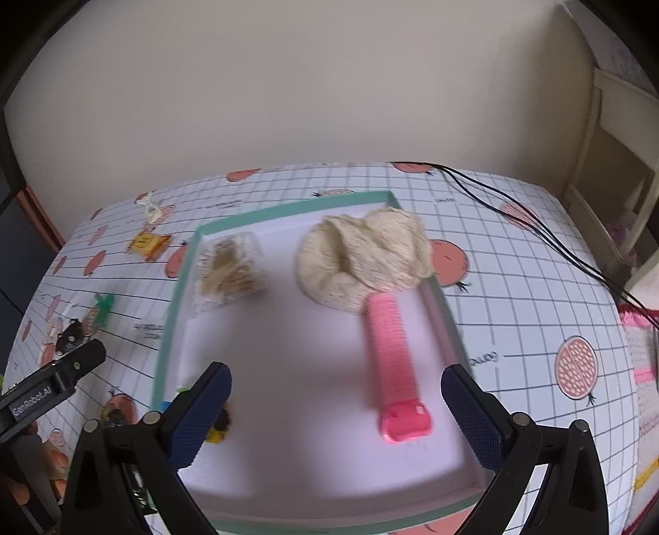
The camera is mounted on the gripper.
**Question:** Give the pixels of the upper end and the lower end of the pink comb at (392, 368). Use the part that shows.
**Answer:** (378, 293) and (404, 442)

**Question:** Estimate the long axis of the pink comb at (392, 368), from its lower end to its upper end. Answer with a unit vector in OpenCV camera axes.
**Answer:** (-0.05, -0.72, 0.70)

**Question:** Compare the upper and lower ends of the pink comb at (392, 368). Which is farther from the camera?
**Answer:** upper

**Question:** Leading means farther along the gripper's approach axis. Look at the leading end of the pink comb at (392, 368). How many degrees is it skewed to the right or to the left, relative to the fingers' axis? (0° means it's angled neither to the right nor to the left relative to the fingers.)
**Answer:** 5° left

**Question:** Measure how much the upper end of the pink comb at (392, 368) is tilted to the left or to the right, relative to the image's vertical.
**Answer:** 10° left

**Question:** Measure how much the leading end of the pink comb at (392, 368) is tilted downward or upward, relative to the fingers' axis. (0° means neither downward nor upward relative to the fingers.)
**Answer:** 36° up

